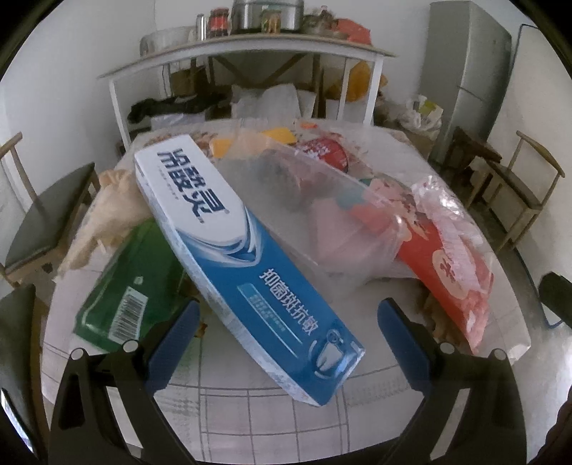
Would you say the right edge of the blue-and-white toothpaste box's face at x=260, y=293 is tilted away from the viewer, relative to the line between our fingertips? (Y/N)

Y

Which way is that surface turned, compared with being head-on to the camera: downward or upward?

Up.

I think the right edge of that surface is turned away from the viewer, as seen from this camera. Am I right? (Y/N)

Y

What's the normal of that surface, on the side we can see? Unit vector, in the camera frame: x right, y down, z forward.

(0.33, -0.40, -0.85)

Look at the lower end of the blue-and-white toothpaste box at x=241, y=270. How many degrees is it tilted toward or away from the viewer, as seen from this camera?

10 degrees toward.

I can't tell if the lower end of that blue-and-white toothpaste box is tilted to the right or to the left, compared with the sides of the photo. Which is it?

Right.

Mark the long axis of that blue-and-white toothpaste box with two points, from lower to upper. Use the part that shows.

x=341, y=391 and x=157, y=138

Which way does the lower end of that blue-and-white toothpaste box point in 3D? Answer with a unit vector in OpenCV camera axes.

(0.61, 0.78, -0.12)

